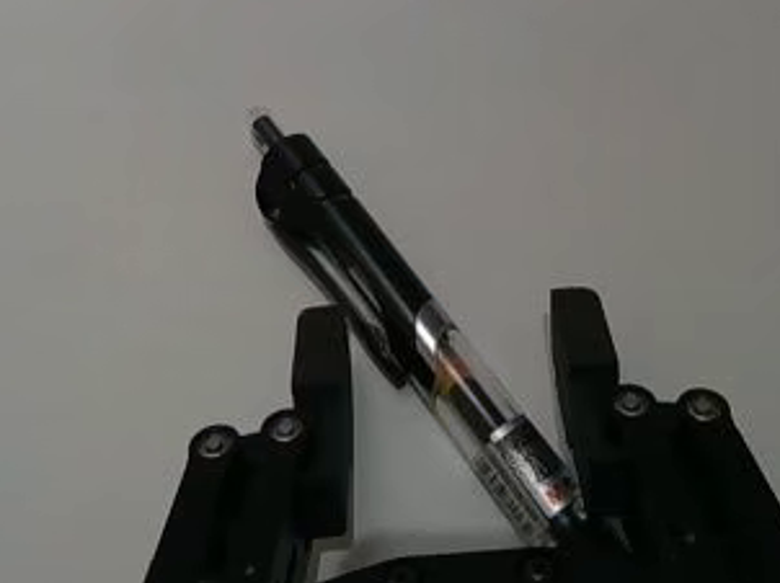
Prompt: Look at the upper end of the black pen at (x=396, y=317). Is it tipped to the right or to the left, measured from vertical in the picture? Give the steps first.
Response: Ends: upper (x=241, y=124); lower (x=568, y=529)
Result: left

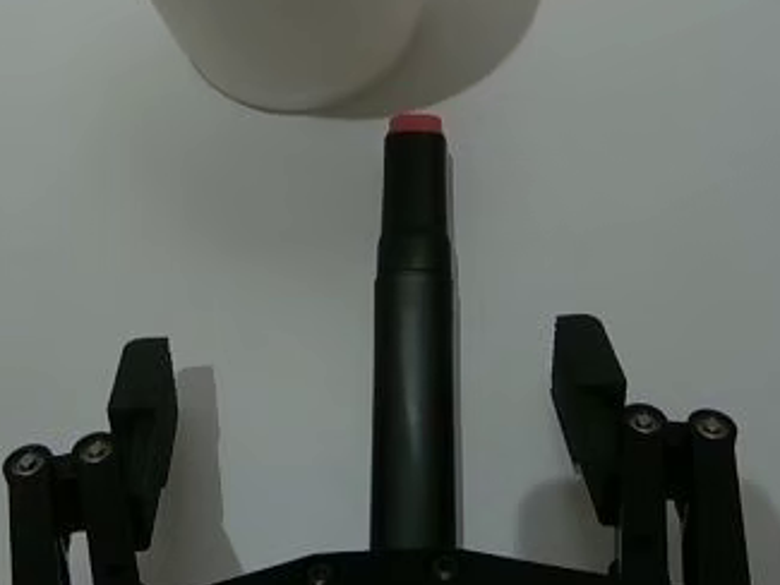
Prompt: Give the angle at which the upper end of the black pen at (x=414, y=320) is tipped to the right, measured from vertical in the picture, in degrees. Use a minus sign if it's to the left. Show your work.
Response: Ends: upper (x=417, y=113); lower (x=411, y=549)
Result: 1

